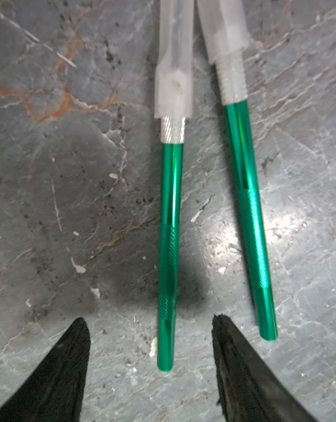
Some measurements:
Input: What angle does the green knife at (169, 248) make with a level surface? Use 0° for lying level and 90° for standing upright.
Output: 2°.
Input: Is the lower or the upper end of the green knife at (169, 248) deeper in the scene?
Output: The lower end.
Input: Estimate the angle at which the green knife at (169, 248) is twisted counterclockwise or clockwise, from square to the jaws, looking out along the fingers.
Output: Clockwise by 1°.
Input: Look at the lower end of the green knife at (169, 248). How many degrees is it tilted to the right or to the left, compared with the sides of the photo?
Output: To the left by 2°.
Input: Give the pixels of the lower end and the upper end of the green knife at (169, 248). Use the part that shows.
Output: (165, 371) and (173, 143)
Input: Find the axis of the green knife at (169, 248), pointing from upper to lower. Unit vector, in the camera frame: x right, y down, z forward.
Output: [-0.03, 0.94, 0.34]
